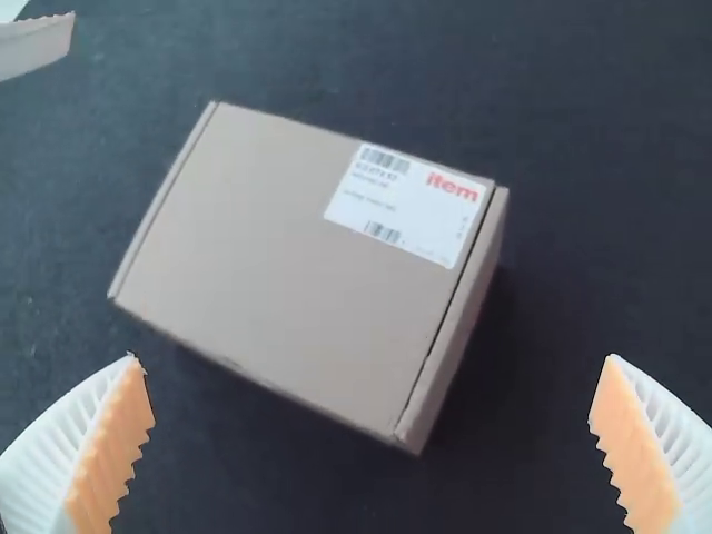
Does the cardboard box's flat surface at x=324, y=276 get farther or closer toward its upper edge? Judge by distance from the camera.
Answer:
Farther
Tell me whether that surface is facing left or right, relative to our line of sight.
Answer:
Left
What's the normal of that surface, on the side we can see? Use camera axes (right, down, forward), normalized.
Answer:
(-0.18, -0.33, -0.93)
